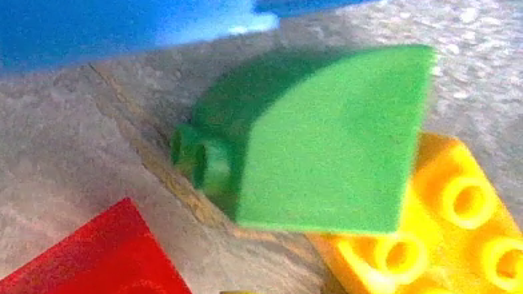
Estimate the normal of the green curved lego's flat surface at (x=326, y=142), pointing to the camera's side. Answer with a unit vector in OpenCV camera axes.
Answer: x=0.38, y=0.18, z=-0.91
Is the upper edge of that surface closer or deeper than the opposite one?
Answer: closer
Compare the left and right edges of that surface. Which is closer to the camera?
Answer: the left edge
